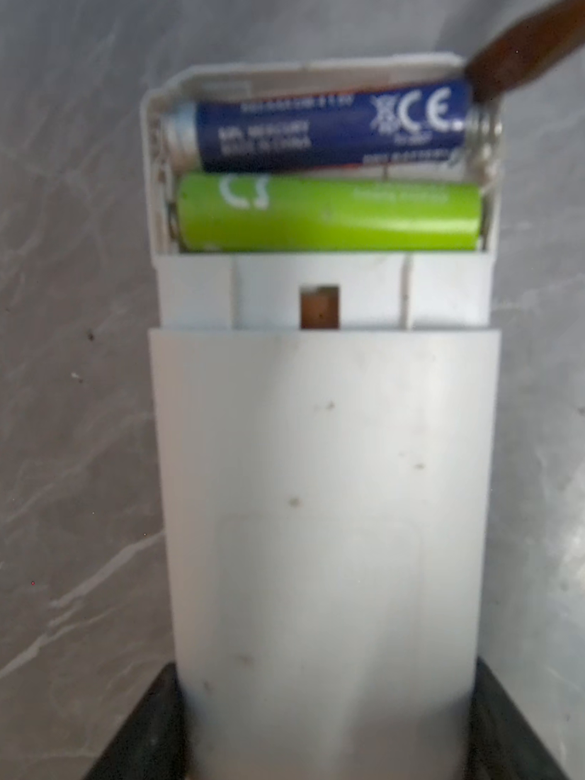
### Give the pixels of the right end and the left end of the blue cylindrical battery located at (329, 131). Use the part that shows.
(497, 114) and (165, 147)

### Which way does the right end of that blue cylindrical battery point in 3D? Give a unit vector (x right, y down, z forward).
[0.98, -0.04, -0.17]

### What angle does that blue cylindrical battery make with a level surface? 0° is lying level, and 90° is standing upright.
10°

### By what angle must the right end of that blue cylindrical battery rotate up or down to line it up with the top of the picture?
turn it 6° down

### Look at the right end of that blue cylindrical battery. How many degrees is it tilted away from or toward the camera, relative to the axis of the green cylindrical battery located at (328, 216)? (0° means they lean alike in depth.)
2° toward

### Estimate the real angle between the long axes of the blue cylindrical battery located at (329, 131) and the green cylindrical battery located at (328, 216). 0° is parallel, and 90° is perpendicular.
6°

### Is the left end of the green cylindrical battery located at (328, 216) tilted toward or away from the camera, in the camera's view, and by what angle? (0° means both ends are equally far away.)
2° away

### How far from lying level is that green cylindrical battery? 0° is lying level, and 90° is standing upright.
13°

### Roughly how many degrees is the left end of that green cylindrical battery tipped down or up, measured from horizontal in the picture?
1° up

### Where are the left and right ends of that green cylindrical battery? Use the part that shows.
(175, 213) and (481, 218)

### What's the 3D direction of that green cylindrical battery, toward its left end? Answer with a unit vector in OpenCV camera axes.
[-0.99, -0.02, 0.10]

